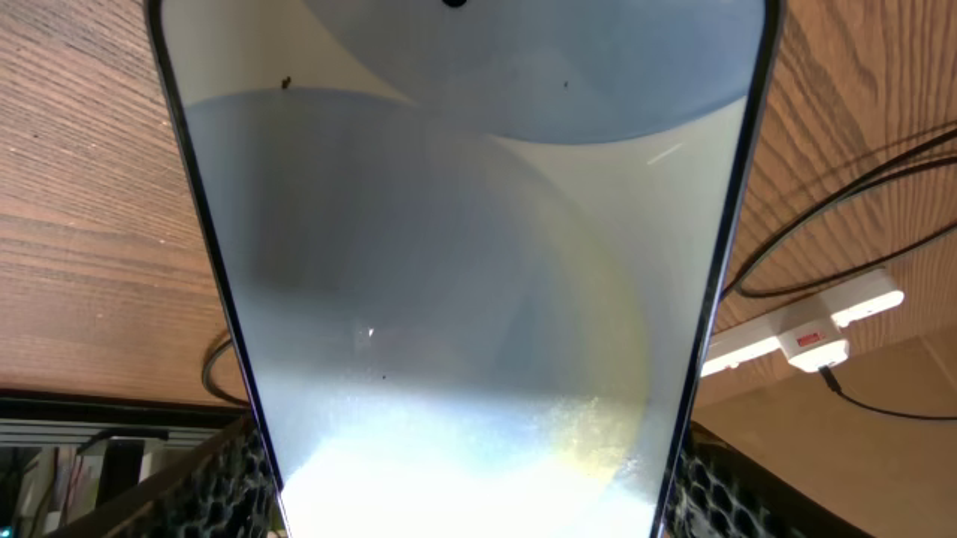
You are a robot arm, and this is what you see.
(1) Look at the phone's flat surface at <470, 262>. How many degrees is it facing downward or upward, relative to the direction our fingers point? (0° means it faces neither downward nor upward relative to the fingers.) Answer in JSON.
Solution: {"direction": "up", "degrees": 3}
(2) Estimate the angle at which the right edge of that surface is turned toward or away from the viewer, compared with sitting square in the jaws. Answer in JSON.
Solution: {"direction": "toward", "degrees": 2}
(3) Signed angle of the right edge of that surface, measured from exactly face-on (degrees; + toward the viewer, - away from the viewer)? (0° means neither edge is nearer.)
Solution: 4
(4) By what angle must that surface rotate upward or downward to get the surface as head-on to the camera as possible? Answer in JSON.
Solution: {"turn": "up", "degrees": 22}
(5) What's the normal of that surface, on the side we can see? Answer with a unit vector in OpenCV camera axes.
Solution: x=-0.04, y=0.39, z=-0.92
